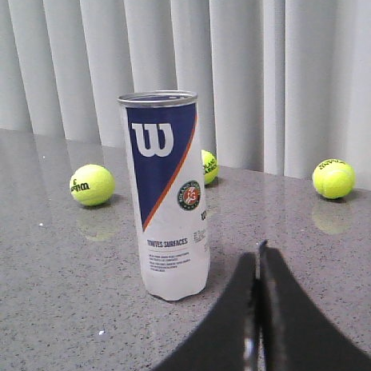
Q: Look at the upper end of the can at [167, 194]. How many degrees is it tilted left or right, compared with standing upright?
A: Left by 2°
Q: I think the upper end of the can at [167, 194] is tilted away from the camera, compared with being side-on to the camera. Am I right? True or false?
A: False
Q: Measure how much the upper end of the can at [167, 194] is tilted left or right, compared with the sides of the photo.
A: Left by 8°
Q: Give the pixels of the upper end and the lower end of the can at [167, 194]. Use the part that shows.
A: [152, 91] and [181, 299]
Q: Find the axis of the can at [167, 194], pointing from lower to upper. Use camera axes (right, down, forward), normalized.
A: x=-0.11, y=-0.90, z=-0.41
